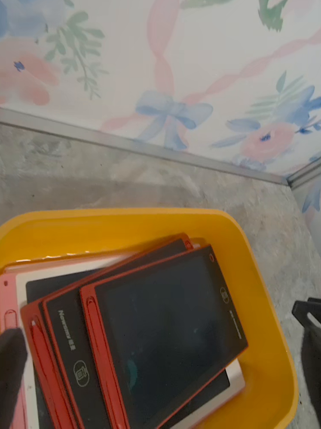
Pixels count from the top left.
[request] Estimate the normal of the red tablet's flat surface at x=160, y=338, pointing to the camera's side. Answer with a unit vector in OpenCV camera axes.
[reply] [0.58, -0.37, -0.73]
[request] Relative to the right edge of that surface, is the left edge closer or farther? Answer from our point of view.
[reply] closer
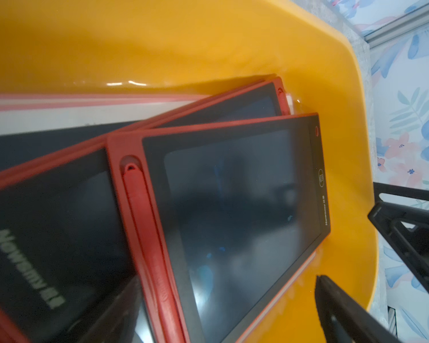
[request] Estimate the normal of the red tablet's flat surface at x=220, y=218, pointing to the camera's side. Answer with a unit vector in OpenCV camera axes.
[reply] [0.58, -0.02, -0.81]
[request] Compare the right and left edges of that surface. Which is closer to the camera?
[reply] left
